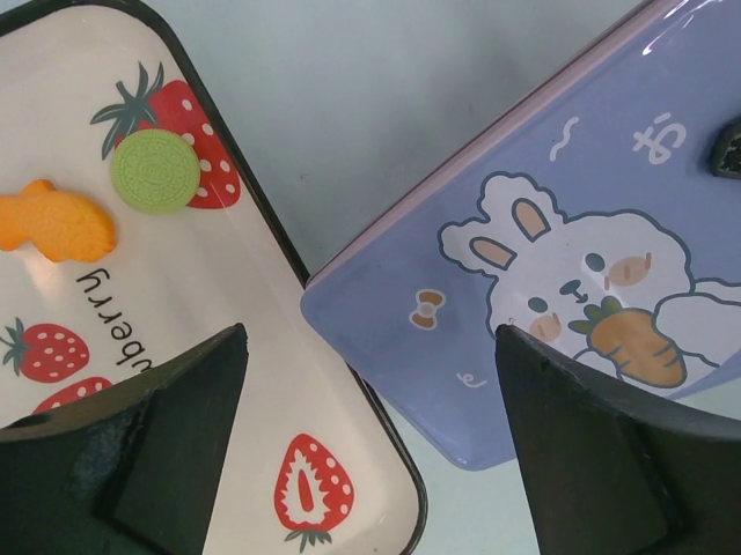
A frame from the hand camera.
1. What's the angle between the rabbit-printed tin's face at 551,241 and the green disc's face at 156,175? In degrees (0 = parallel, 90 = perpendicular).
34°
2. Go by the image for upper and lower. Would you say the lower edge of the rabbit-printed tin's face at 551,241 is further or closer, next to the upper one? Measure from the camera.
further
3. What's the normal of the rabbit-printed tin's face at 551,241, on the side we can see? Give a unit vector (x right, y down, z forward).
(-0.25, 0.46, -0.85)
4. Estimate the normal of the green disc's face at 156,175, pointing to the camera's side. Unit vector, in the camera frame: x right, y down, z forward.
(0.18, 0.08, -0.98)
